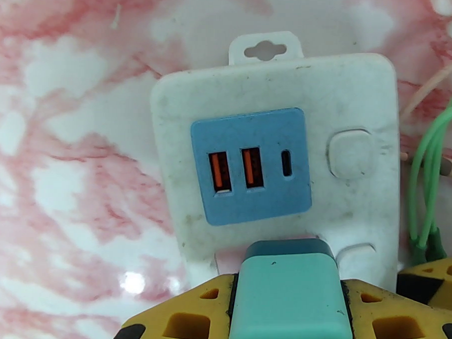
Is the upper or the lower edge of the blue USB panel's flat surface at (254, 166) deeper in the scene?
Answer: the lower edge
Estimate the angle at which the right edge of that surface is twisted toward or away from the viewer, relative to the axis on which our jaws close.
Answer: 8 deg away from the viewer
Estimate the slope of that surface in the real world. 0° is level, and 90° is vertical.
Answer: 1 deg
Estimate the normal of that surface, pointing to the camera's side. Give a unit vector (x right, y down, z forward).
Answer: (-0.01, 0.28, -0.96)
